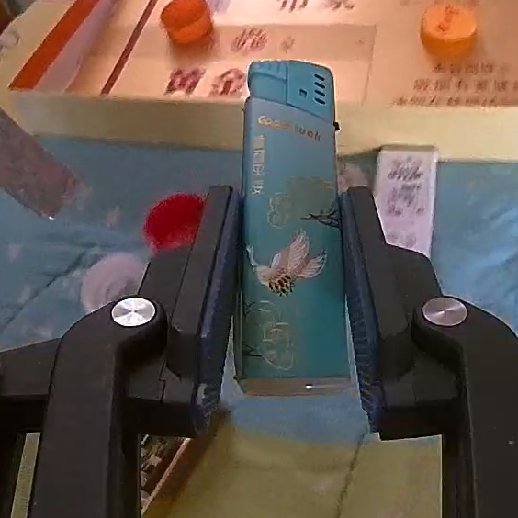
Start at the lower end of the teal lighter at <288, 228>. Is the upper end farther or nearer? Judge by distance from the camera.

Farther.

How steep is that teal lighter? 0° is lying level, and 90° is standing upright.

12 degrees.

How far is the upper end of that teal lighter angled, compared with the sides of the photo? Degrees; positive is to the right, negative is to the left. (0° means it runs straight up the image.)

-2

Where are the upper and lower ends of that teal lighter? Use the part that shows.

<283, 60> and <294, 394>

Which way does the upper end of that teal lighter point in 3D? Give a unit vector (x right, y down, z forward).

(0.00, -0.95, 0.32)

